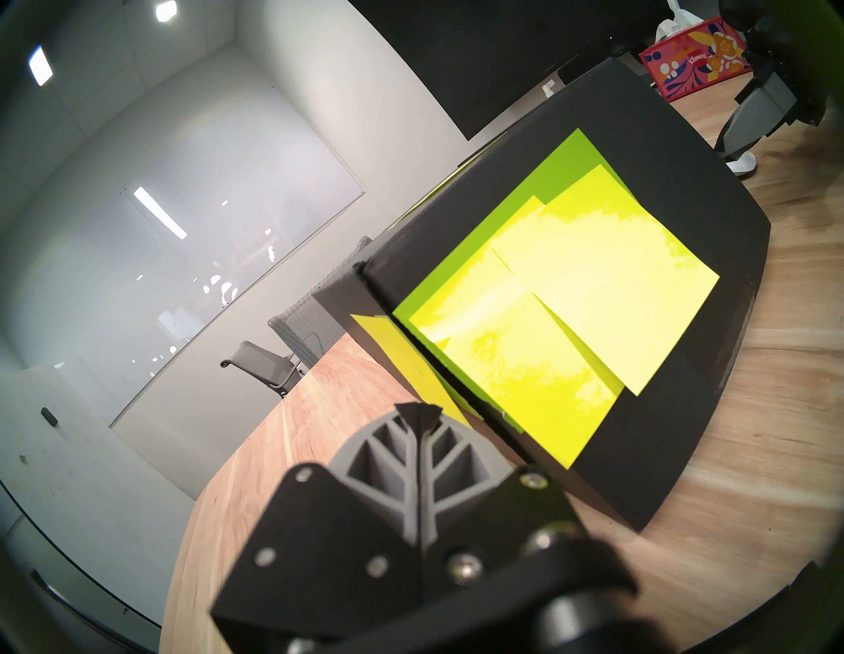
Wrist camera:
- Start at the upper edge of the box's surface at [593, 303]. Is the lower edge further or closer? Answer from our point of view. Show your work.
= Normal (right, down, forward): [0.12, -0.15, -0.98]
Result: Closer.
